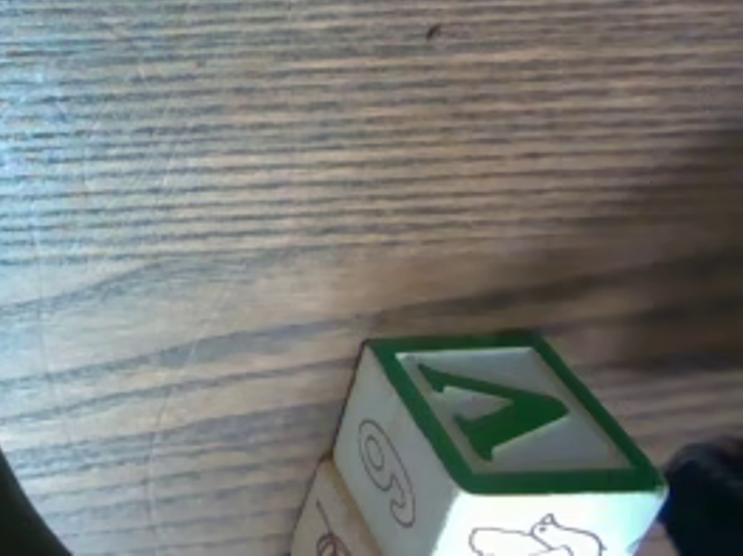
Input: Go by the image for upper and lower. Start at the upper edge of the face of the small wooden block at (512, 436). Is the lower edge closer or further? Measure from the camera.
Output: Closer.
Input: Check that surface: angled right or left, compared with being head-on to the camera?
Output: Right.
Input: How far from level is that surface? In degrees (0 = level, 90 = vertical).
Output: 89 degrees.
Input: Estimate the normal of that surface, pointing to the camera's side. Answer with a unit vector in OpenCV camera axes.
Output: x=0.21, y=-0.75, z=-0.62
